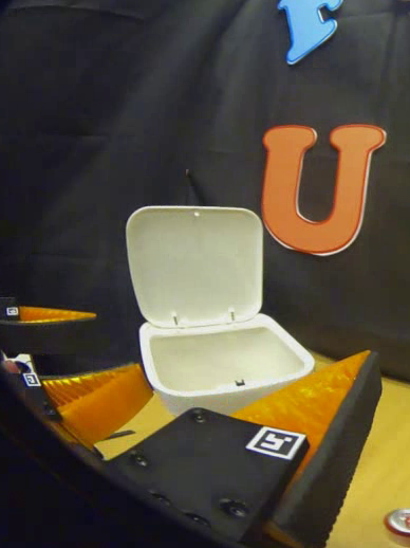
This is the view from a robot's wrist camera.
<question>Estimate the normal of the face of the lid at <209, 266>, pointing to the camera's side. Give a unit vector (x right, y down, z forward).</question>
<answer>x=0.22, y=0.44, z=-0.87</answer>
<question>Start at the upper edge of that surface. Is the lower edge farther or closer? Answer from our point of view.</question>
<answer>farther</answer>
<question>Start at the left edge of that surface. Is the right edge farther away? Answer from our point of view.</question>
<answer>yes</answer>
